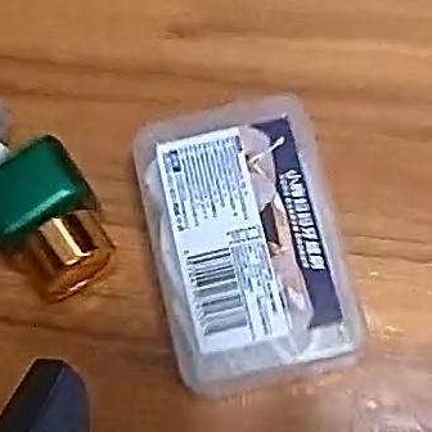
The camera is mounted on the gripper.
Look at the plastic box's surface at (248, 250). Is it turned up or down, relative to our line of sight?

up

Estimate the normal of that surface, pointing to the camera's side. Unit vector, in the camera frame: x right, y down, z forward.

(-0.06, -0.28, -0.96)

